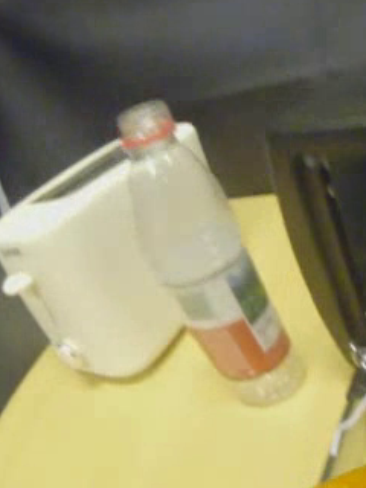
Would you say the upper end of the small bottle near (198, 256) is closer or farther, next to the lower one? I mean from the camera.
Closer.

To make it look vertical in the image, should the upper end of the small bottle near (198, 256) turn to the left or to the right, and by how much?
Turn it to the right by 25°.

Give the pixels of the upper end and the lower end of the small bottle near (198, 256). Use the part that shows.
(141, 104) and (280, 400)

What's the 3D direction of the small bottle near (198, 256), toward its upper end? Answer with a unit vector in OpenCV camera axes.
[-0.39, -0.88, -0.26]

